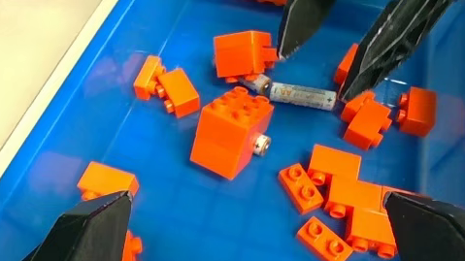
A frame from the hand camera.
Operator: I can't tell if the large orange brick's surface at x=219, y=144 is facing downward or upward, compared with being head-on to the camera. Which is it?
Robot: Down.
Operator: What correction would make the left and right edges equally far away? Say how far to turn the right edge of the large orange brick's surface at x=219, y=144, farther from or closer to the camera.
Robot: Turn it 26 degrees farther from the camera.
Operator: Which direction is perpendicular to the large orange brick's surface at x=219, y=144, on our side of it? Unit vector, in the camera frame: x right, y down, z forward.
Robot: x=-0.39, y=0.32, z=-0.86
